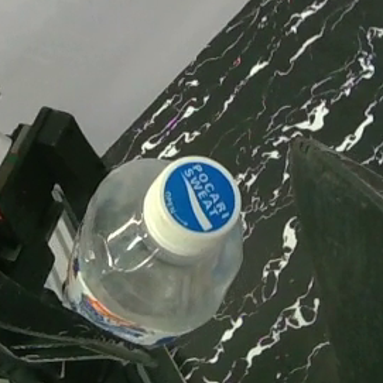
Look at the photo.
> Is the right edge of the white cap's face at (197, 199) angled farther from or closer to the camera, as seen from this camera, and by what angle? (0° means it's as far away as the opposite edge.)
14 degrees farther
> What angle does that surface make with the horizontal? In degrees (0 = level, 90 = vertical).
47 degrees
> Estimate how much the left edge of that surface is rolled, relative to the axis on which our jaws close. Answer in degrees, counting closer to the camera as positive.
8
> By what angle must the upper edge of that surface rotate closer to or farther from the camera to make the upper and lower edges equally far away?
turn it 17 degrees closer to the camera
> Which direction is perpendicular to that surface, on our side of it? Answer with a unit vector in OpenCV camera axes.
x=0.22, y=-0.30, z=-0.93
